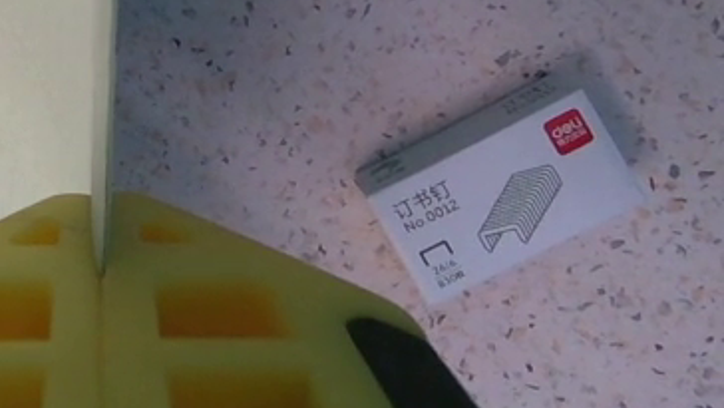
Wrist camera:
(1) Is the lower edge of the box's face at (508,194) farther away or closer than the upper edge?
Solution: Farther away.
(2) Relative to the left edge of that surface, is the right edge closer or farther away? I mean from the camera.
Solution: Farther away.
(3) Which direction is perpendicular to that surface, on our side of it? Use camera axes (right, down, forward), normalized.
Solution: (0.17, 0.33, -0.93)
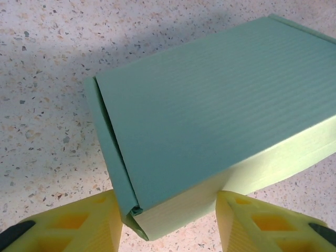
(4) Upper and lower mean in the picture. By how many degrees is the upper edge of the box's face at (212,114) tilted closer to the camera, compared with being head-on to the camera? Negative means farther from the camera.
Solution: -43
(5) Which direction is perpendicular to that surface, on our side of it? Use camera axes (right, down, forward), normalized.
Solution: (-0.10, -0.64, -0.76)
